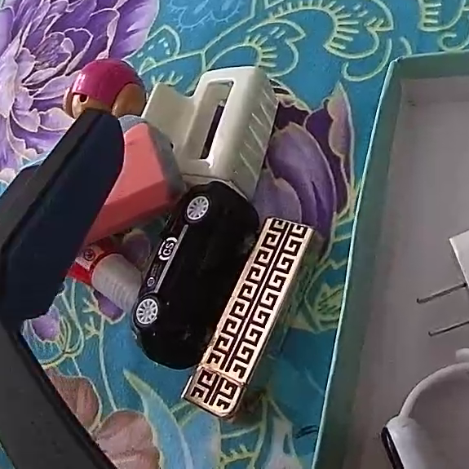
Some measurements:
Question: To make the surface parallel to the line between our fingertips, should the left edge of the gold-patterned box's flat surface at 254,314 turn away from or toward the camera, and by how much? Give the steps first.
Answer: Normal (right, down, forward): [-0.43, -0.36, -0.83]
Line between the fingertips: [0.98, 0.05, -0.18]
Result: turn it 17° toward the camera

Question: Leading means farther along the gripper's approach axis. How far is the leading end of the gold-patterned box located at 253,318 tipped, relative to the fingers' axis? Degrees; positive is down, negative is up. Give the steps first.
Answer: Ends: upper 296,221; lower 207,412
Axis, lower to upper (right, down, forward): [0.43, -0.89, 0.18]
Fingers: [0.16, -0.71, 0.69]
Result: -30

